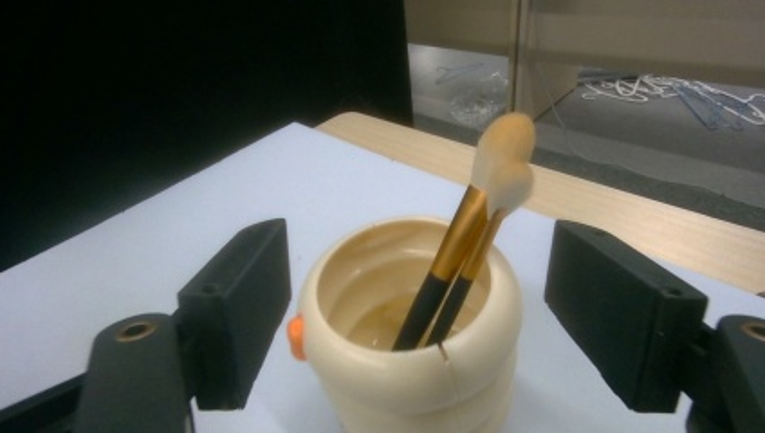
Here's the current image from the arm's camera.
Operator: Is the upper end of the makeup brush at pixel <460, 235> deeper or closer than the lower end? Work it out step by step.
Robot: Ends: upper <517, 112>; lower <404, 355>
Axis, lower to upper (right, down, forward): x=0.34, y=-0.89, z=-0.31
Result: closer
